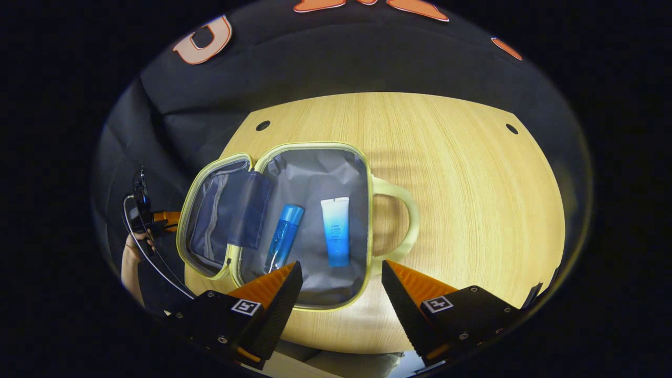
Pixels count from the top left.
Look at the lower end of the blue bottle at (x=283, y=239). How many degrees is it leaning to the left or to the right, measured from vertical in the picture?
to the left by 18 degrees
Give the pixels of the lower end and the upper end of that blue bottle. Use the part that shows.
(x=272, y=273) and (x=295, y=205)
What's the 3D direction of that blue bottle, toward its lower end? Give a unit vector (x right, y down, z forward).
(-0.28, 0.92, -0.28)
